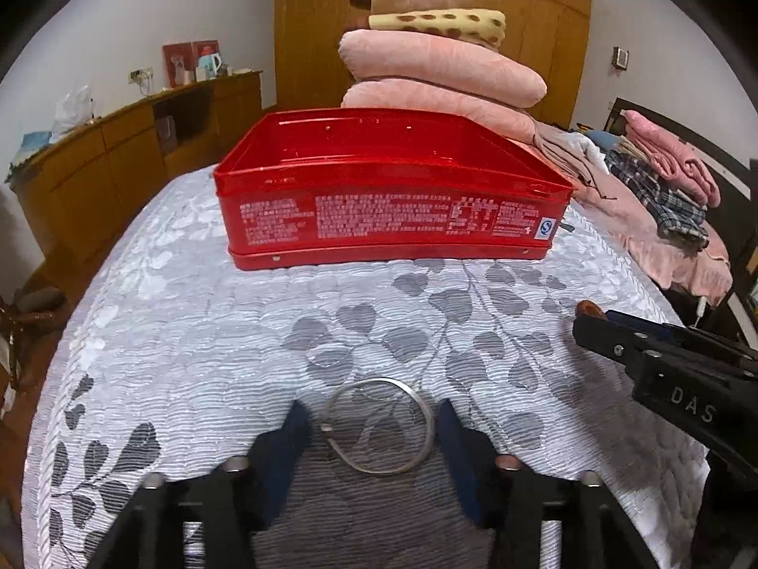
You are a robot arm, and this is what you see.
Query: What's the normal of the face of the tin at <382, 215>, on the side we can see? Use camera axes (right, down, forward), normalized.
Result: x=0.17, y=0.66, z=-0.73
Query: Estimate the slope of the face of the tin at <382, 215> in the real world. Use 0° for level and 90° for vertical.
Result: 89°
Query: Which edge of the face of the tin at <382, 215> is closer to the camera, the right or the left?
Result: Left
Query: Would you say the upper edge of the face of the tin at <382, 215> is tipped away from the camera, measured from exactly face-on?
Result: No
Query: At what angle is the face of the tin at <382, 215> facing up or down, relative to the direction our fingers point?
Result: 35° down
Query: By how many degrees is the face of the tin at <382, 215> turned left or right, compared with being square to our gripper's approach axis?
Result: 10° right
